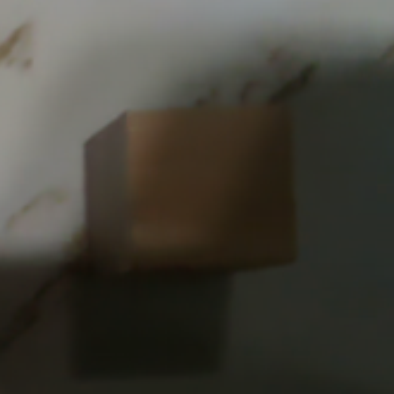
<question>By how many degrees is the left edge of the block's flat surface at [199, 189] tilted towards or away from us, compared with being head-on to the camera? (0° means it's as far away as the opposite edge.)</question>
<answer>towards by 21 deg</answer>
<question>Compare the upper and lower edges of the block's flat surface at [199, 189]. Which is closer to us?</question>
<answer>lower</answer>
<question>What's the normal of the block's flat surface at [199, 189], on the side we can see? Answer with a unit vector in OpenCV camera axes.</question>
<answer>[0.35, -0.14, -0.92]</answer>
